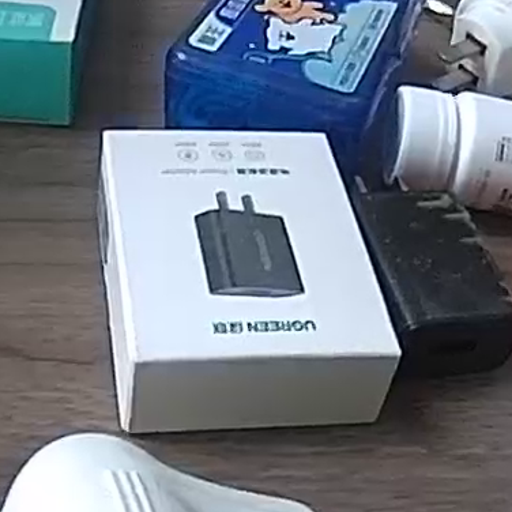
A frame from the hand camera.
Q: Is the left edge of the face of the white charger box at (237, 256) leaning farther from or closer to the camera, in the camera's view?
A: closer
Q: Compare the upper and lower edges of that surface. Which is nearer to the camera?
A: lower
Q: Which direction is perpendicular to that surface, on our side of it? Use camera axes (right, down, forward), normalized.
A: [0.14, -0.70, -0.70]
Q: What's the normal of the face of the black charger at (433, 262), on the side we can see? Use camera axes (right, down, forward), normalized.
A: [0.16, -0.69, -0.70]
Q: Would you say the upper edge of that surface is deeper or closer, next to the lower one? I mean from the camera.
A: deeper
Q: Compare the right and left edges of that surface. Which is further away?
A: right
